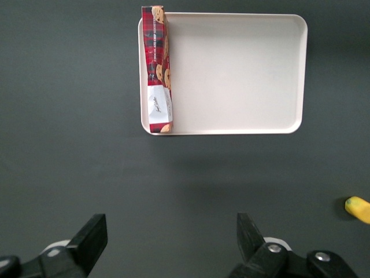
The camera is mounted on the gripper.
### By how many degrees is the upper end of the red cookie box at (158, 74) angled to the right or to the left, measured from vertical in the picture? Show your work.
Ends: upper (154, 6); lower (162, 132)
Result: 4 degrees left

